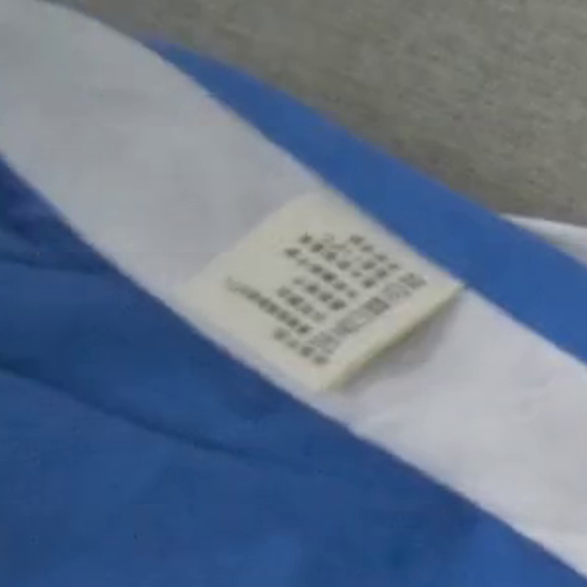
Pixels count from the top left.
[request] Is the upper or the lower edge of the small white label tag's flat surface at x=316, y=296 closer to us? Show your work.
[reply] Normal (right, down, forward): (-0.39, -0.60, -0.70)
Result: Lower.
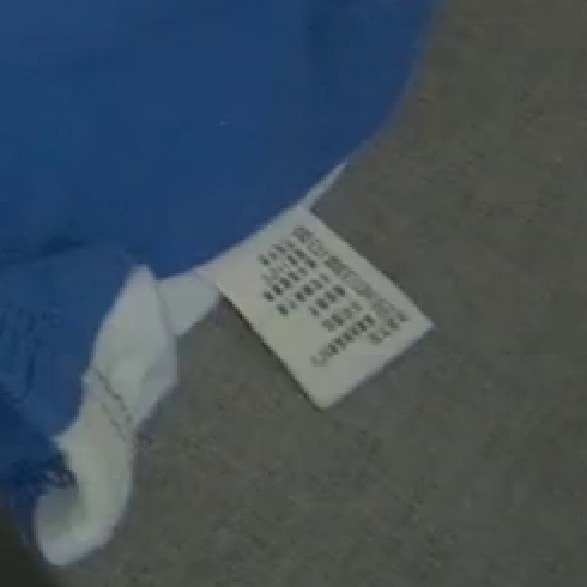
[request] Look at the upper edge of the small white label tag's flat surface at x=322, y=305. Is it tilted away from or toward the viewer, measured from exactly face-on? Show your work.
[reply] Normal (right, down, forward): (0.35, -0.41, -0.84)
Result: Away.
